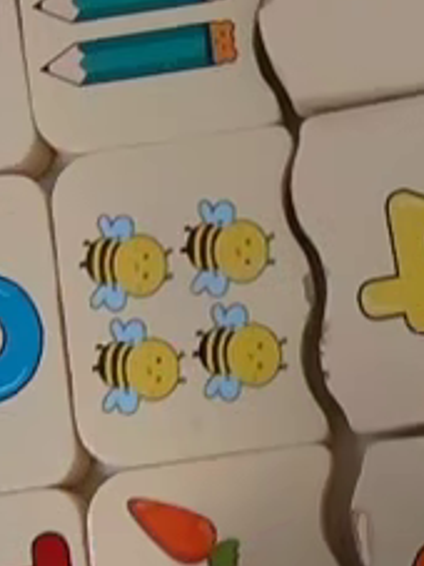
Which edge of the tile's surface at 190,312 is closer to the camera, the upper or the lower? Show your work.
Normal (right, down, forward): [-0.22, -0.27, -0.94]
Result: the lower edge
